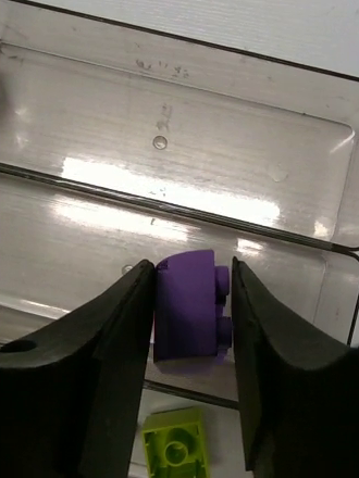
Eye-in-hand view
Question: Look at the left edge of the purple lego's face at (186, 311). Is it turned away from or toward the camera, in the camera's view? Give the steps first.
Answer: Normal (right, down, forward): (-0.25, -0.24, -0.94)
Result: Away

